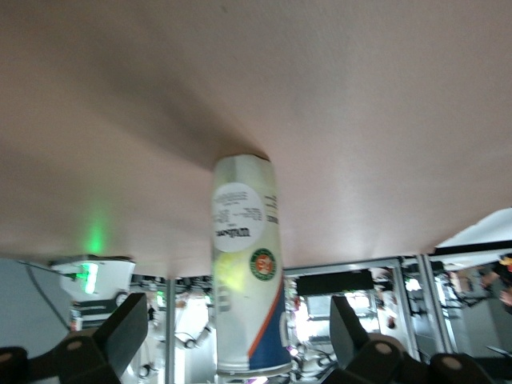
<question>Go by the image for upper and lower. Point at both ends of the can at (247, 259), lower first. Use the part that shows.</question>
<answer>(252, 377) and (242, 155)</answer>
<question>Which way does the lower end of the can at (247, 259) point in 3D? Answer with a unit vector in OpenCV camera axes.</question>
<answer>[0.05, 0.95, -0.29]</answer>
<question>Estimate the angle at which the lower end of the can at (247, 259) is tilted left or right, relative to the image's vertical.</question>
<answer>right by 3 degrees</answer>
